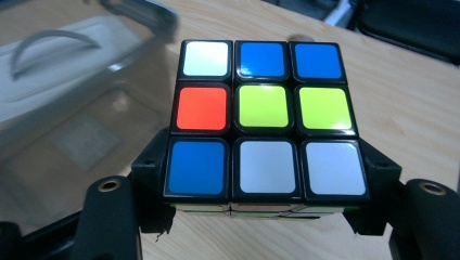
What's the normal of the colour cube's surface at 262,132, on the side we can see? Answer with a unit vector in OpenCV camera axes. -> [-0.02, -0.39, -0.92]
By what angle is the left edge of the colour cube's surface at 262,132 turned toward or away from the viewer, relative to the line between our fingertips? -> 2 degrees away
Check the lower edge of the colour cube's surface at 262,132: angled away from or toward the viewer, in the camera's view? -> toward
